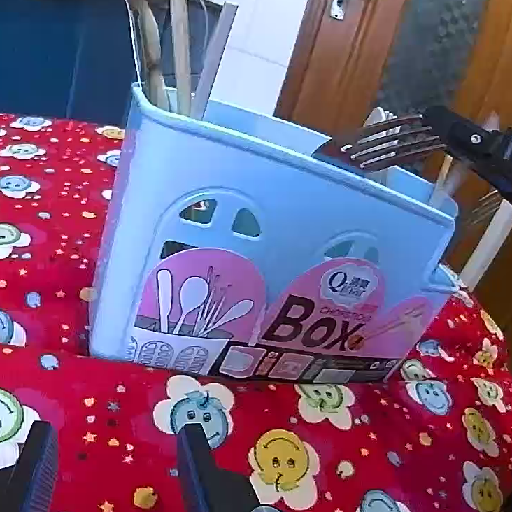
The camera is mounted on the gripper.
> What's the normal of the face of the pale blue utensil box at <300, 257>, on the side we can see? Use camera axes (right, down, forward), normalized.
[0.28, 0.54, -0.80]
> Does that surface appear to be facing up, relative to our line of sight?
no
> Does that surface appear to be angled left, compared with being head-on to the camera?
no
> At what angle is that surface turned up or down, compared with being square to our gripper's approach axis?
down by 26 deg
